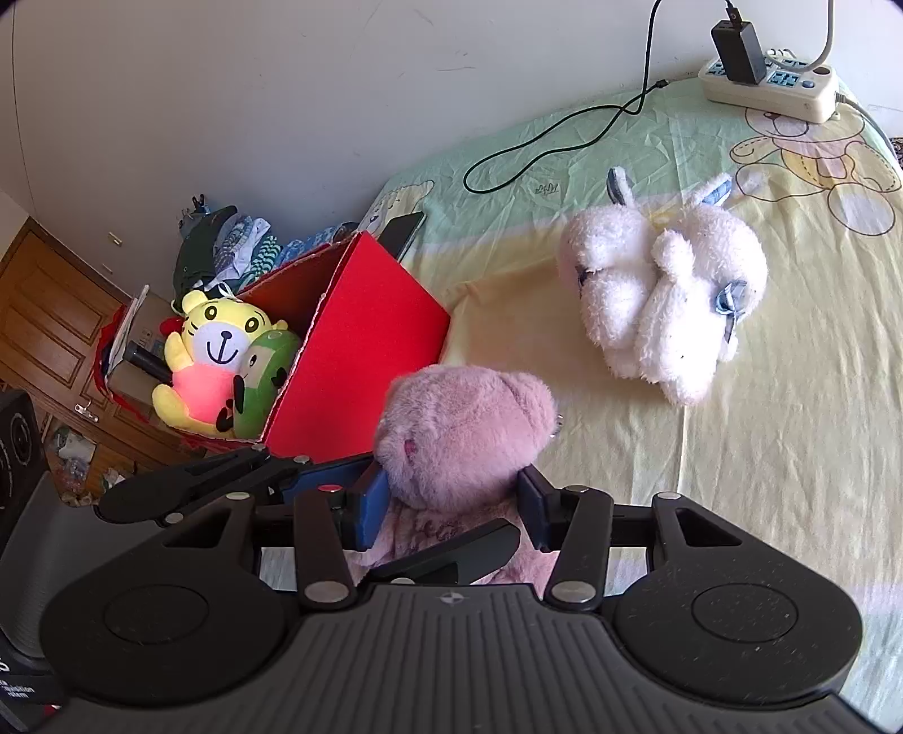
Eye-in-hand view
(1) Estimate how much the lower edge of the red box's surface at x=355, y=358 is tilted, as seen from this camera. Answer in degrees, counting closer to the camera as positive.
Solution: 6
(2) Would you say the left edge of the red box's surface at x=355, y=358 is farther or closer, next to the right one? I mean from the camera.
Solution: Closer.
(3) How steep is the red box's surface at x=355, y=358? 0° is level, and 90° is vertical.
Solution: 89°.
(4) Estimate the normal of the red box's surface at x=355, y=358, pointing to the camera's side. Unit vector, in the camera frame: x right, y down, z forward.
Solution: x=0.79, y=-0.06, z=-0.61
